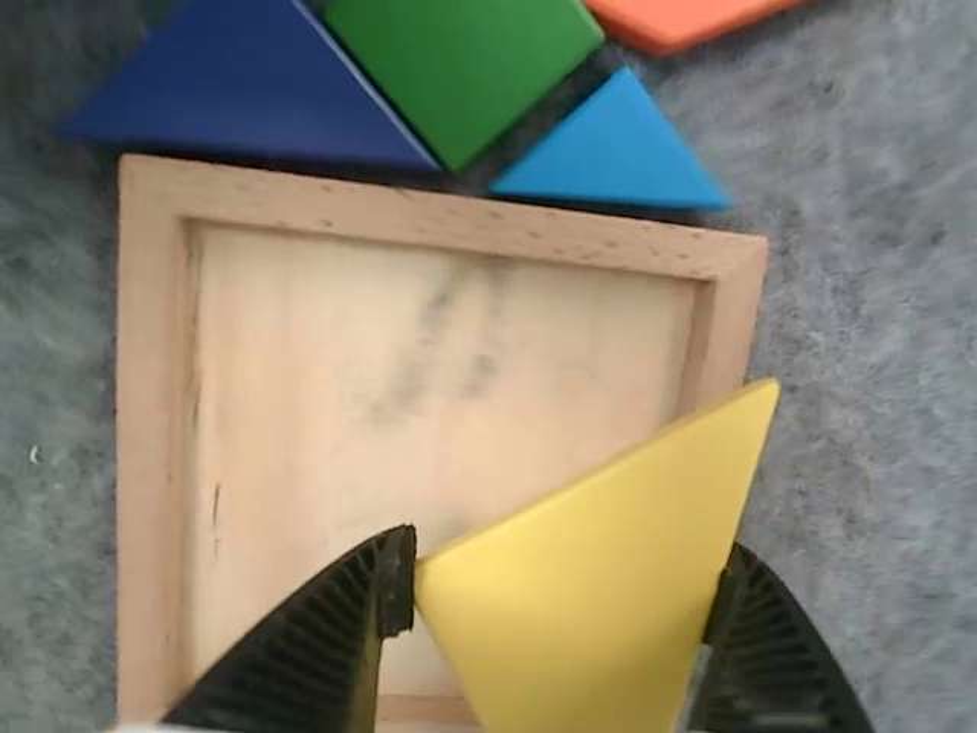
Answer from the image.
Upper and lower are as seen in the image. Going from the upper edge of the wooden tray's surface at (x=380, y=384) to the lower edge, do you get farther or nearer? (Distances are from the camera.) farther
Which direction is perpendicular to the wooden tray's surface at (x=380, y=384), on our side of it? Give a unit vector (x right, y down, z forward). [0.16, 0.39, -0.91]
